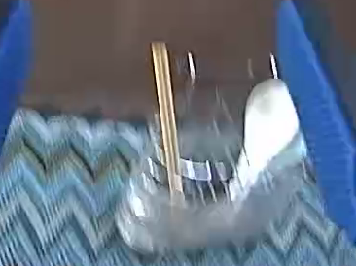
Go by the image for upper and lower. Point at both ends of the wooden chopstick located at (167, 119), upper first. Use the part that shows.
(158, 41) and (175, 195)
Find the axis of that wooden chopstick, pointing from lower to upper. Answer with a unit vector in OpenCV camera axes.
x=-0.10, y=-0.92, z=-0.37
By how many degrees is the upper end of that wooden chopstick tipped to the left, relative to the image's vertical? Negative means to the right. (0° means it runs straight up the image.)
6
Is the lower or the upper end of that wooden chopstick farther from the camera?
lower
